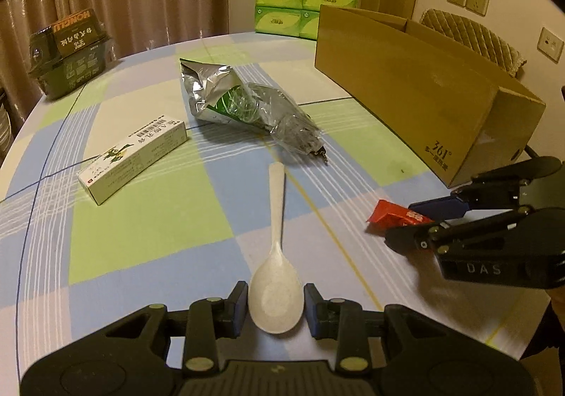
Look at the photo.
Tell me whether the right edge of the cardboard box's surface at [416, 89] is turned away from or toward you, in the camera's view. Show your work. Normal (right, down, forward): [-0.93, 0.26, -0.26]
Result: Toward
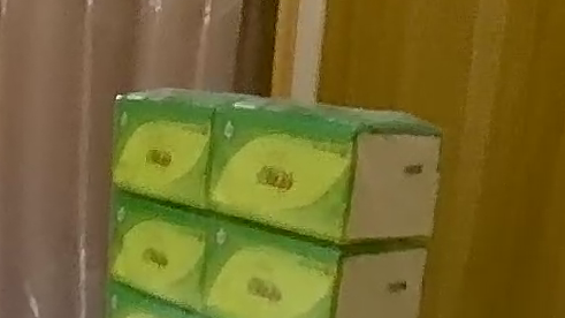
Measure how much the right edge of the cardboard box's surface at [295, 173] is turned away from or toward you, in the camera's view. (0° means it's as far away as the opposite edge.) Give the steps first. Normal (right, down, forward): [-0.70, -0.03, -0.71]
Result: 44° toward
